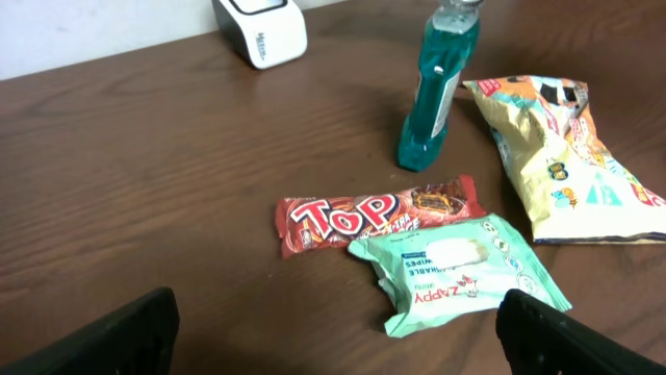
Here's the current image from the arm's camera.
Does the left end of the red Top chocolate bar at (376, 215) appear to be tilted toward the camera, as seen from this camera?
Yes.

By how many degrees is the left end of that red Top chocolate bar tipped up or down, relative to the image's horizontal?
Down by 10°.

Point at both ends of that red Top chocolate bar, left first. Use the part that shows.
(277, 233) and (482, 196)

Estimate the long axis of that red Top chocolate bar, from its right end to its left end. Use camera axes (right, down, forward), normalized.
[-0.98, 0.16, -0.15]

